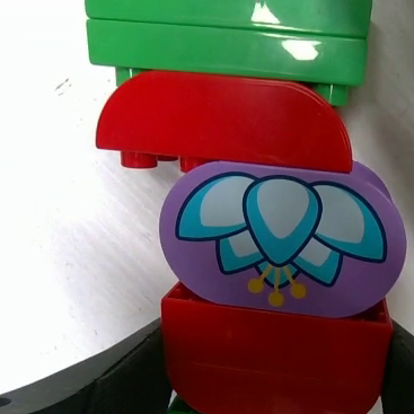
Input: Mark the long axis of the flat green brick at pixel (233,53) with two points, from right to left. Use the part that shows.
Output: (365,66) and (88,40)
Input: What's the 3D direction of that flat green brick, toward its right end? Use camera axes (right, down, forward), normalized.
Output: x=0.96, y=0.09, z=-0.25
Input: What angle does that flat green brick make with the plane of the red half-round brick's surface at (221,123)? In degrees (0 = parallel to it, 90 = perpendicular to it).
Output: 2°
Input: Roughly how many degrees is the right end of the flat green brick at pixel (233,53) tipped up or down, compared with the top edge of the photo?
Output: down by 5°
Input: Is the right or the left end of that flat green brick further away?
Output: left
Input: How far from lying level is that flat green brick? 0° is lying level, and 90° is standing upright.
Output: 3°
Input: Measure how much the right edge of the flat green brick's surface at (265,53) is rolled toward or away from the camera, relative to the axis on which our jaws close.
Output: toward by 3°
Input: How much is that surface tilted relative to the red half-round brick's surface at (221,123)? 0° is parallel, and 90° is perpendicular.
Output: 3°
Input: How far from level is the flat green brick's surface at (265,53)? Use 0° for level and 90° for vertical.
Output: 4°
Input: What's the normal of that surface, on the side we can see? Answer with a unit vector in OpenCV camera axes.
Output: x=-0.24, y=0.19, z=-0.95
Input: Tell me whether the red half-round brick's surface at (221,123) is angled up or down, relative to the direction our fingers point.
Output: up
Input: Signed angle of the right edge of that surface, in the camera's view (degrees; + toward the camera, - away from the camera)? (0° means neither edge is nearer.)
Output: 15
